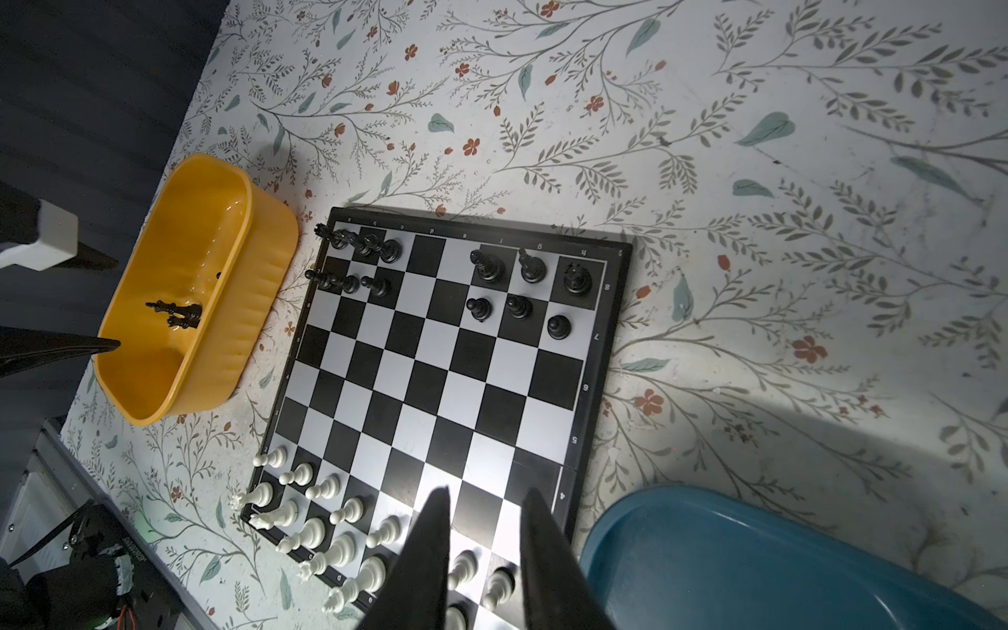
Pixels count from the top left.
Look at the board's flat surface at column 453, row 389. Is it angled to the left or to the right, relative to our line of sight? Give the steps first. Normal (right, down, forward): x=-0.33, y=-0.18, z=-0.93
Result: To the left
